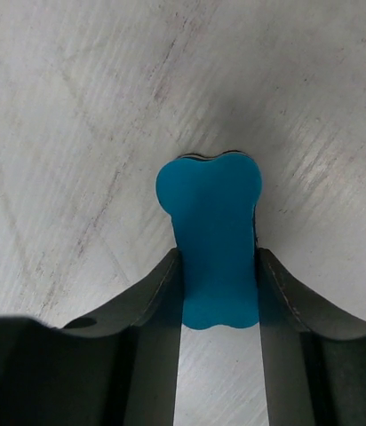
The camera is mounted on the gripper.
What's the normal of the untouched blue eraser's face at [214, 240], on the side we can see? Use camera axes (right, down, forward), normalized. (-0.13, 0.22, -0.97)
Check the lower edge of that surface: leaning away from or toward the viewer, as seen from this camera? Away from the viewer
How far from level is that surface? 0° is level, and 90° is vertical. 2°
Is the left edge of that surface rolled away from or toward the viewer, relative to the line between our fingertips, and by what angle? Away from the viewer by 1°
